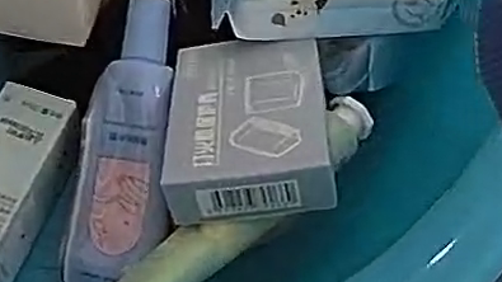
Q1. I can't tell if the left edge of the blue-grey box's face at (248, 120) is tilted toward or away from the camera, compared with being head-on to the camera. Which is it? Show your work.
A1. Normal (right, down, forward): [-0.17, -0.68, -0.71]
Result: away

